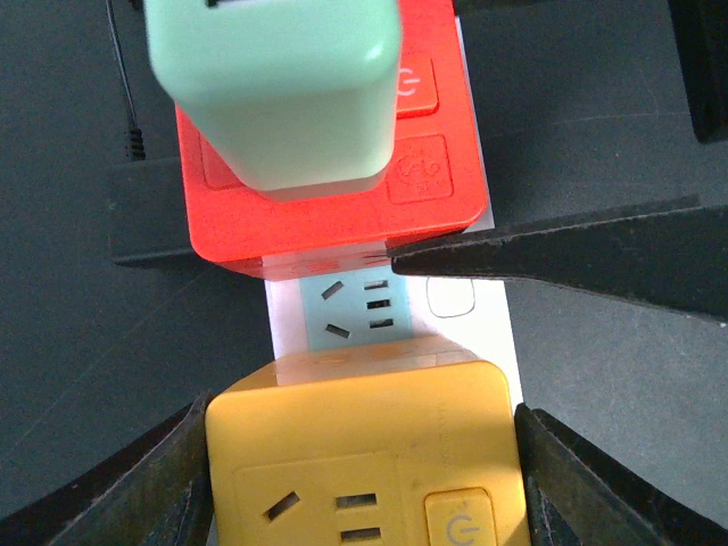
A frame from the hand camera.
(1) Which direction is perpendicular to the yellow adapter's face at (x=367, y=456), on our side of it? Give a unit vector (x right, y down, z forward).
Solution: [-0.02, -0.08, -1.00]
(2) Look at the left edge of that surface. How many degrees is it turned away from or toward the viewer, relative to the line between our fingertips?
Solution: 0 deg.
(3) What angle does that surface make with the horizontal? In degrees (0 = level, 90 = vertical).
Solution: 1 deg.
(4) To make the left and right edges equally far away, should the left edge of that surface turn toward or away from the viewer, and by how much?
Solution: Turn it 1 deg toward the viewer.
